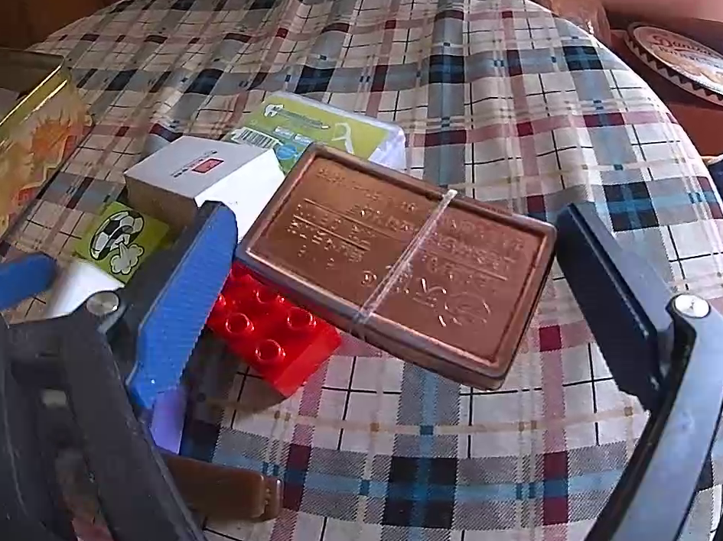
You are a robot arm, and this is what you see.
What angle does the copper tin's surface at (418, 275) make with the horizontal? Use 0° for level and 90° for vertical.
8°
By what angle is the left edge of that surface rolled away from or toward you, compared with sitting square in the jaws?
away by 4°
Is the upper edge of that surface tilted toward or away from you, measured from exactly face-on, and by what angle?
away by 23°
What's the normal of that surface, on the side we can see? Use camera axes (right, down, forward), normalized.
x=-0.12, y=-0.41, z=-0.90
